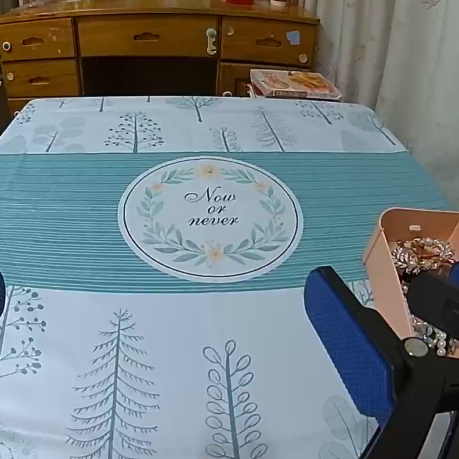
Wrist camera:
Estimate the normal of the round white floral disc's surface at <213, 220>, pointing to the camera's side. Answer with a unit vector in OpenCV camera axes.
(0.10, -0.71, -0.69)

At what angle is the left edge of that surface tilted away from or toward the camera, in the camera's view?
Toward by 6 degrees

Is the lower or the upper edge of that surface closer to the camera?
Lower

